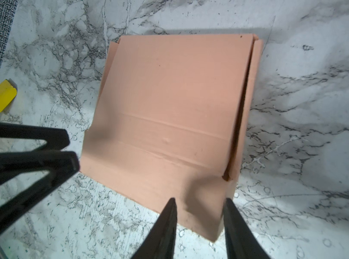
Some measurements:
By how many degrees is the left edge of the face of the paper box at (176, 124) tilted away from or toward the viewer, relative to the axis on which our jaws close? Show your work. Normal (right, down, forward): [-0.49, -0.15, -0.86]
Line between the fingertips: [0.99, 0.00, -0.17]
Result: 20 degrees away from the viewer
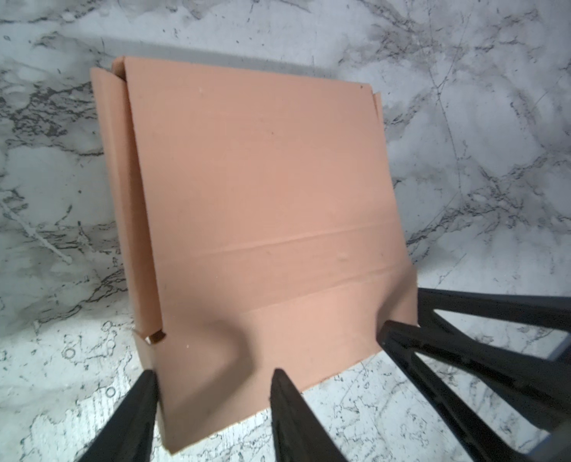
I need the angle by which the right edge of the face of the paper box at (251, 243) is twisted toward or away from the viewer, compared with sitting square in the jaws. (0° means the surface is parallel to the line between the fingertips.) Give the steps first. Normal (right, down, forward): [0.61, -0.14, -0.78]
Line between the fingertips: [0.96, 0.00, 0.28]
Result: 21 degrees away from the viewer
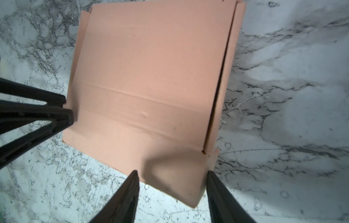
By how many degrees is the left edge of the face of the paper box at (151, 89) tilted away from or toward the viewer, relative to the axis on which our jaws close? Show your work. Normal (right, down, forward): [-0.33, -0.03, -0.95]
Line between the fingertips: [1.00, 0.00, 0.02]
Result: 20 degrees away from the viewer
